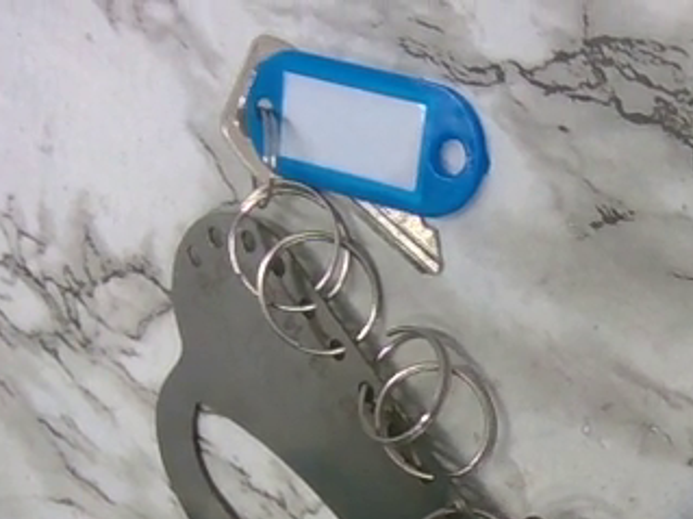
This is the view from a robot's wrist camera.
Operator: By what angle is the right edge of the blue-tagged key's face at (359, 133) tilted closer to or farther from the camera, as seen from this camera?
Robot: closer by 38°
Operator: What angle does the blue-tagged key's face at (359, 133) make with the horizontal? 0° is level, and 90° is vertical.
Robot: 2°
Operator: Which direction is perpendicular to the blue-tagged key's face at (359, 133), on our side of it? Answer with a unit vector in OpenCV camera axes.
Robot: [-0.63, 0.13, -0.77]
